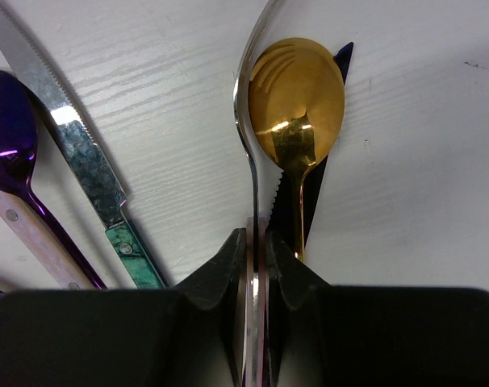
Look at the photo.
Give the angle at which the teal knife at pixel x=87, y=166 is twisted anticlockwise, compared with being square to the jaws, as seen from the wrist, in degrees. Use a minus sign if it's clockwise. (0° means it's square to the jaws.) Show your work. Ends: upper x=0, y=4; lower x=155, y=292
Axis, lower to upper (right, down, forward): x=-0.40, y=-0.90, z=-0.19
Fingers: x=0.03, y=-0.76, z=0.65
Result: 27
